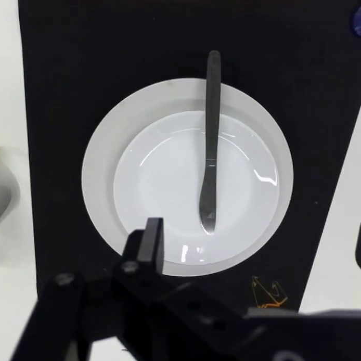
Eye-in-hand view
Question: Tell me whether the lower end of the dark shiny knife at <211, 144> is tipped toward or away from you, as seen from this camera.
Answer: Away from me

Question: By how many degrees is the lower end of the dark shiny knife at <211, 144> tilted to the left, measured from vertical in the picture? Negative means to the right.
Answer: 2

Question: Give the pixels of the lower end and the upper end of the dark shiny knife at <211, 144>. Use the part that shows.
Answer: <207, 233> and <215, 50>

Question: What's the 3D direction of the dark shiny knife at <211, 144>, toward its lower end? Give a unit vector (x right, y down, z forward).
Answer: (0.00, 0.89, 0.46)

